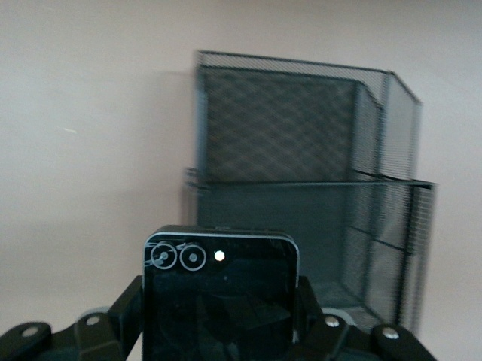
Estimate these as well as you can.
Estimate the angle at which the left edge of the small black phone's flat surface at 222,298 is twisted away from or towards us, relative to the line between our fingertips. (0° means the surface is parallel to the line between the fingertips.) 1 deg towards
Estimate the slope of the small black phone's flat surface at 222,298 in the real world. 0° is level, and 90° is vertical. 13 deg
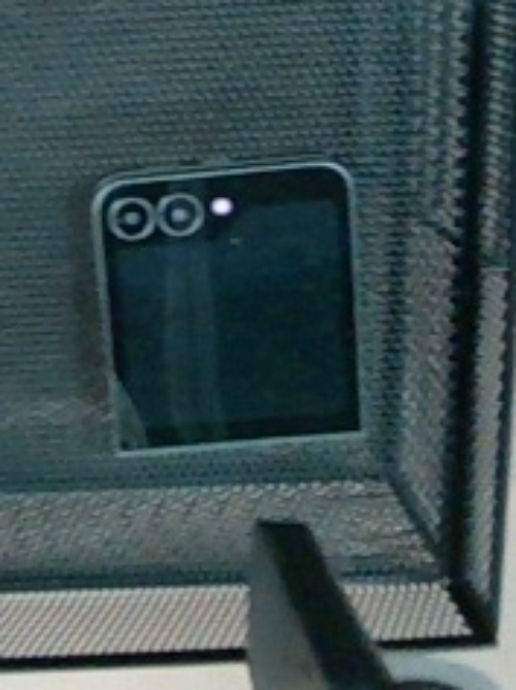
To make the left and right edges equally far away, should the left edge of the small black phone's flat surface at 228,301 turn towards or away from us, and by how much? turn it 8 deg away from us
